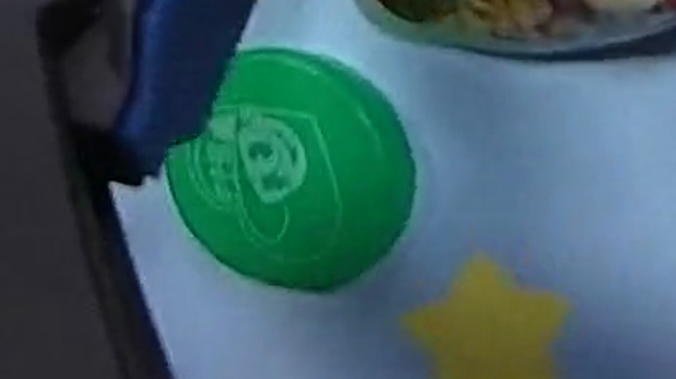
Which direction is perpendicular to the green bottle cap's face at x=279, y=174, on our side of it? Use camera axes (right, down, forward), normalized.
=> (-0.40, 0.11, -0.91)
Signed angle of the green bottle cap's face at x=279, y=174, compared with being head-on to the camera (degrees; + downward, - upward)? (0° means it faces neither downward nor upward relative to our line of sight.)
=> 6
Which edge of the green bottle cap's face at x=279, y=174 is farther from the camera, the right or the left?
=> The left edge
